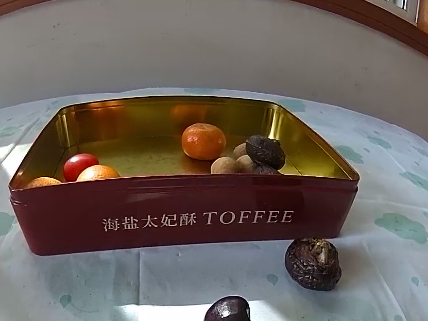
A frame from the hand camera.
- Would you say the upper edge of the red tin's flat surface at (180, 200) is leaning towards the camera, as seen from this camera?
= yes
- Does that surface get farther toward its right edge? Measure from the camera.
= yes
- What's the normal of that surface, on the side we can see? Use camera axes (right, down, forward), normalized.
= [0.20, 0.43, -0.88]
